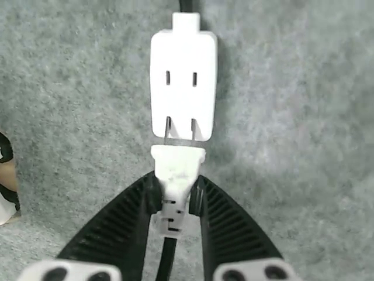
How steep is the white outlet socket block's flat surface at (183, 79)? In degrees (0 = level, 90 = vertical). 7 degrees.
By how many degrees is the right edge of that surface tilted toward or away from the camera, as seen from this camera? Toward by 9 degrees.
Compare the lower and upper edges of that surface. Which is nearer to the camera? Upper.
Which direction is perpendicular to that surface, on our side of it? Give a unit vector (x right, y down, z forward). x=-0.14, y=0.39, z=-0.91
